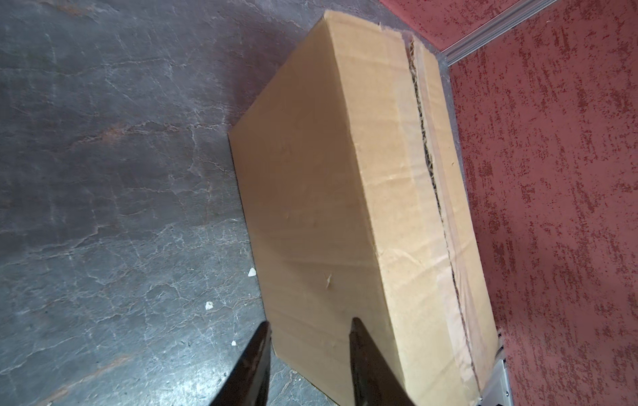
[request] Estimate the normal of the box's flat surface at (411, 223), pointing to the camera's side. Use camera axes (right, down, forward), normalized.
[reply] (0.56, -0.12, -0.82)
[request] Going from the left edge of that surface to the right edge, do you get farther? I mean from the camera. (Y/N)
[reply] Y
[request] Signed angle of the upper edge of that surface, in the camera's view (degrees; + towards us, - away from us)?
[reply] -7
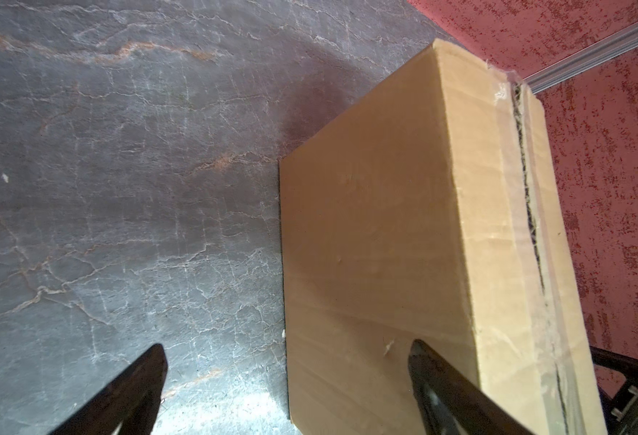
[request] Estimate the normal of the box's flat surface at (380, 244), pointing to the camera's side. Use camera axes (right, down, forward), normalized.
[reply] (-0.81, -0.02, -0.59)
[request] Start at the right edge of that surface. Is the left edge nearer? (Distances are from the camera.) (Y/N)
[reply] N
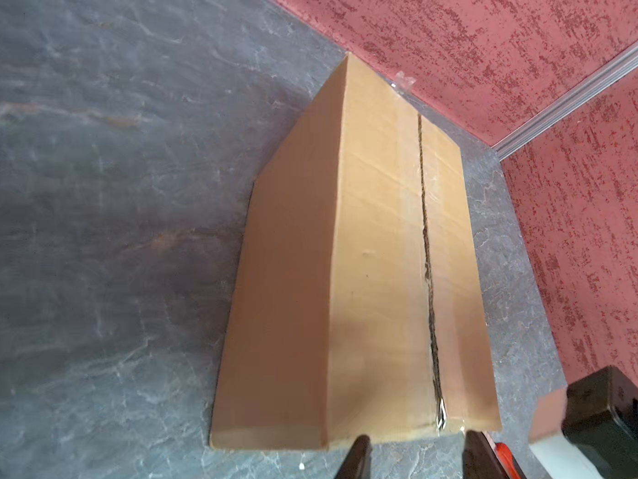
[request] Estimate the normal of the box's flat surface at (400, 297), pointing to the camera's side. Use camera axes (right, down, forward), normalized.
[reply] (0.48, -0.40, -0.78)
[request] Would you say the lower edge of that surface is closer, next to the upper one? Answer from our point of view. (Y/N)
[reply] Y
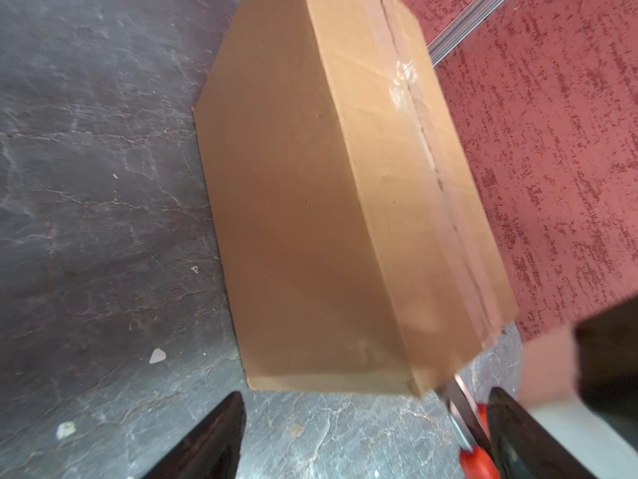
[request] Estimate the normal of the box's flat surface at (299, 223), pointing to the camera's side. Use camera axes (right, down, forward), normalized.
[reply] (-0.79, 0.07, -0.61)
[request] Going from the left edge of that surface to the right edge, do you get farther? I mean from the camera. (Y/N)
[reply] N
